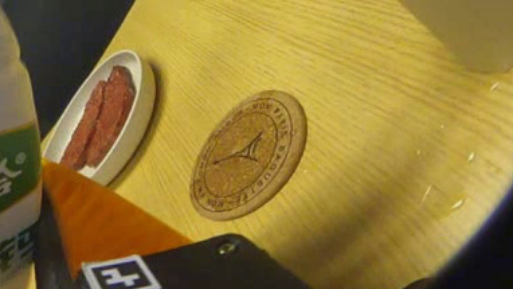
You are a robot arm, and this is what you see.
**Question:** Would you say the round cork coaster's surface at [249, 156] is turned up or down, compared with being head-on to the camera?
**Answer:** Up.

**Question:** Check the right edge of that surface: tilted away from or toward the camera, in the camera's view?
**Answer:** Toward the camera.

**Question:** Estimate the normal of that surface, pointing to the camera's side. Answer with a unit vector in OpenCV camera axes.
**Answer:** [-0.73, -0.34, -0.59]

